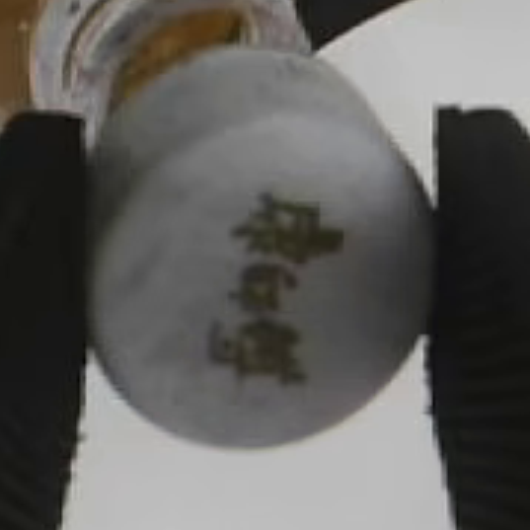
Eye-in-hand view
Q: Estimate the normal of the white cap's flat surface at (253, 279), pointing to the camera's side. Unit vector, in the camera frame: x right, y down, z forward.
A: [0.08, 0.43, -0.90]
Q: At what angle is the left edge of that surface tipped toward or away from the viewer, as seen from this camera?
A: Toward by 5°
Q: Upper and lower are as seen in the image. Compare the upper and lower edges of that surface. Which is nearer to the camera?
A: Upper
